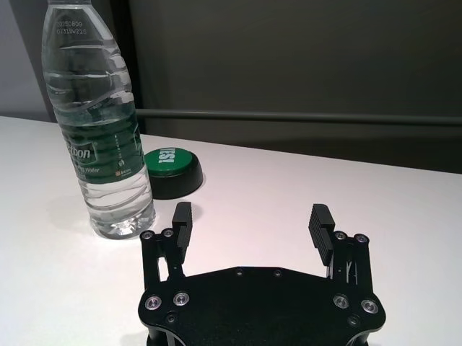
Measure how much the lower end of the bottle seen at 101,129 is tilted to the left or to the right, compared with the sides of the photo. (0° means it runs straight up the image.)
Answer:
To the right by 16 deg
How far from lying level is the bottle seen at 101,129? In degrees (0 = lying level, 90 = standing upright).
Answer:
87 deg
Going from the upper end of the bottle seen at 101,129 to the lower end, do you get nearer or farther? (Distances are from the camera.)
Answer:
Farther
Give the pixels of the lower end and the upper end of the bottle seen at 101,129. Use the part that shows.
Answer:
132,236 and 64,0
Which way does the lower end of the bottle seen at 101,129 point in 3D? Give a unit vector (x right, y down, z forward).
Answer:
x=0.04, y=0.87, z=0.49
